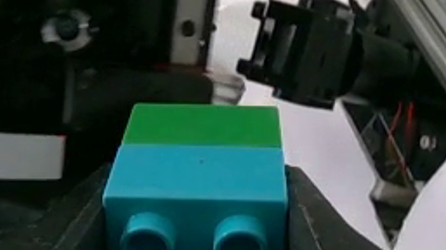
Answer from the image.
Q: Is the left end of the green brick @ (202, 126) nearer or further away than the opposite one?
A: further away
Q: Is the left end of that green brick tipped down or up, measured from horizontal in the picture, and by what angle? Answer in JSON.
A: {"direction": "up", "degrees": 2}
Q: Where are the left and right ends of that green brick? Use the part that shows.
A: (124, 122) and (280, 129)
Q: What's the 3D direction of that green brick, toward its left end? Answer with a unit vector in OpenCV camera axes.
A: x=-0.99, y=-0.04, z=0.11
